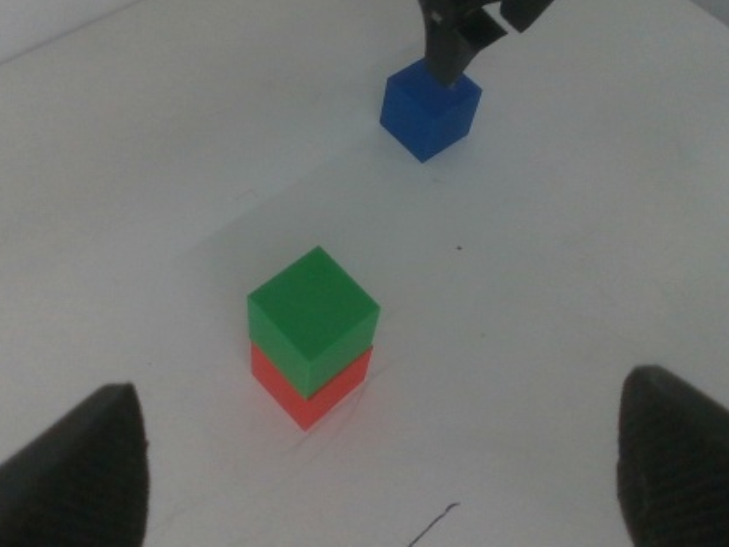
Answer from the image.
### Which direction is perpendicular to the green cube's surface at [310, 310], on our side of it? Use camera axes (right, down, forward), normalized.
(0.10, -0.41, -0.91)

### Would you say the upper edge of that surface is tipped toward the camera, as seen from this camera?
No

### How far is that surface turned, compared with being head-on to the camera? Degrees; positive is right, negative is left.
2

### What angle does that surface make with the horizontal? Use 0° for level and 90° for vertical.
9 deg

